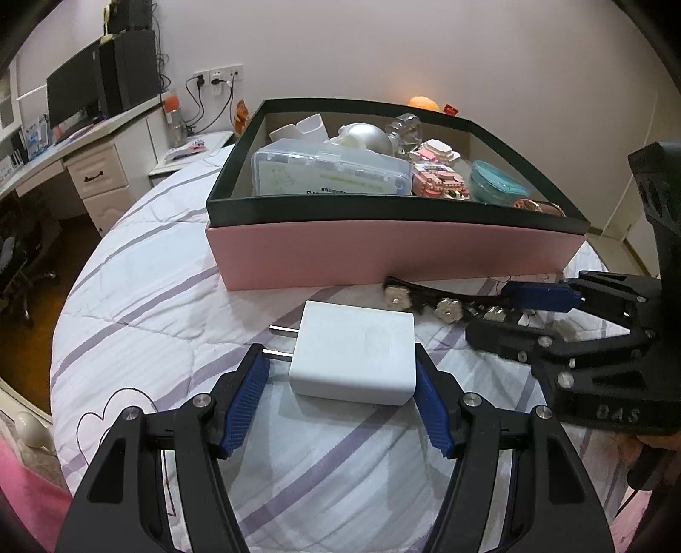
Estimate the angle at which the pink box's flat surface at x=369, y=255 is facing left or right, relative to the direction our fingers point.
right by 7 degrees
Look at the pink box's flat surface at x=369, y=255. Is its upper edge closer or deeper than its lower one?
closer
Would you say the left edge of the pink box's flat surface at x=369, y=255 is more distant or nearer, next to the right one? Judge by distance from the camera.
nearer
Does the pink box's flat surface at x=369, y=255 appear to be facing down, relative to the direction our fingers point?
yep
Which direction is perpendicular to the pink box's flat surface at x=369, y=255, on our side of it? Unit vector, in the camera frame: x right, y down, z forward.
x=0.13, y=0.74, z=-0.66
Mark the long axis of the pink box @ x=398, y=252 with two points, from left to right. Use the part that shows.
x=207, y=260 and x=584, y=255
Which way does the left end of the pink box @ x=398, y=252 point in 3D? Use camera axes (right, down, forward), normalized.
x=-0.99, y=0.04, z=-0.14
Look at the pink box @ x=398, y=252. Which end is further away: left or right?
the right end
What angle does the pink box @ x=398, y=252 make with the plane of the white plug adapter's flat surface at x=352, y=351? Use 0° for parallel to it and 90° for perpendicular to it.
1 degree
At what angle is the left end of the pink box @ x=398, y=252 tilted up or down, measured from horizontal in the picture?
down by 1 degree
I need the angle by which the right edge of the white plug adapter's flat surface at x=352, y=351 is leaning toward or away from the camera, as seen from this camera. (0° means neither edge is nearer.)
away from the camera by 6 degrees
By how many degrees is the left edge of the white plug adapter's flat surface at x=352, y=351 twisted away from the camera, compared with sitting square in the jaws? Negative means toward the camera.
-1
